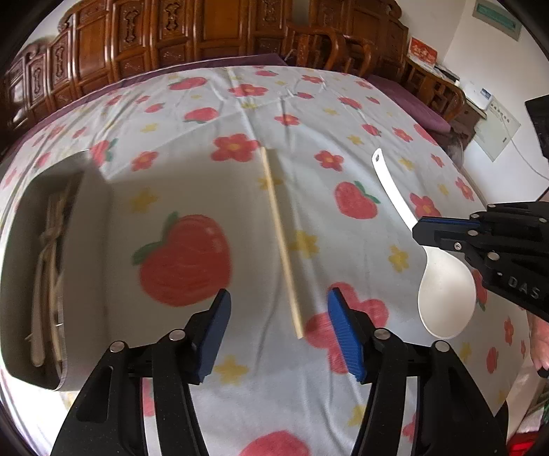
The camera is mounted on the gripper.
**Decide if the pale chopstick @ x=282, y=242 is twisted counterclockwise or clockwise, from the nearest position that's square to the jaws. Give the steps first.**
Ends: upper x=262, y=146; lower x=301, y=338
Axis, lower to upper (right, down, forward): (-0.16, -0.85, 0.51)
Fingers: (0.01, -0.22, 0.98)
Result: counterclockwise

